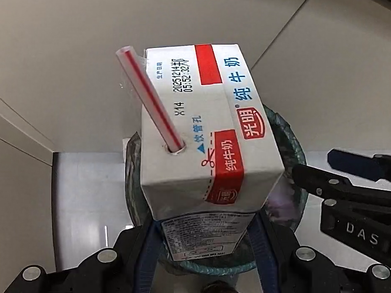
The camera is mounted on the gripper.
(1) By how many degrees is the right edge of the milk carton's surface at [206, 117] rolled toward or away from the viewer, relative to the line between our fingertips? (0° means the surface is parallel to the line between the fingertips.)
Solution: Away from the viewer by 1 deg
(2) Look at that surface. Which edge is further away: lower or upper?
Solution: The upper edge
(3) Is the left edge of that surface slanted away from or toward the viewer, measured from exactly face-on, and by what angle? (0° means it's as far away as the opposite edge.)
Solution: Toward the viewer by 3 deg
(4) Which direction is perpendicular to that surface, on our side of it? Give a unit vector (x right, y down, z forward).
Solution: [0.00, -0.55, -0.84]
